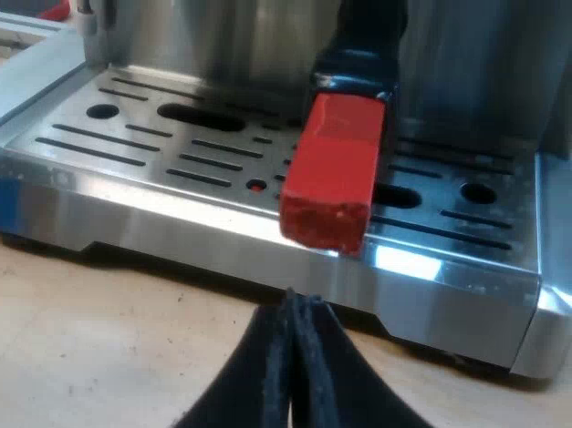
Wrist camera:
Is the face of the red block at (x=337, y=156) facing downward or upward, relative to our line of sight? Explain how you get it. Normal (right, down, forward): (-0.12, -0.72, -0.69)
Result: Up.
